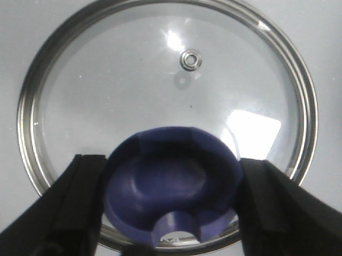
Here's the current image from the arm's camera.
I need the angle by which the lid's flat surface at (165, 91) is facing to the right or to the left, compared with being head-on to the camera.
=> 0 degrees
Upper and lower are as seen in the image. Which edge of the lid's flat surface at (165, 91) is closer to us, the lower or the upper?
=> upper
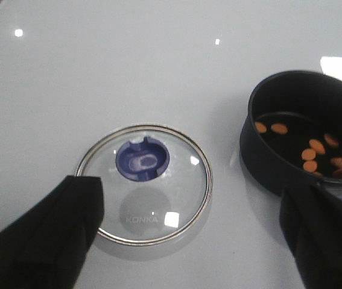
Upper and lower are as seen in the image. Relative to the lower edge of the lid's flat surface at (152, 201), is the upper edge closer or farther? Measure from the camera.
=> farther
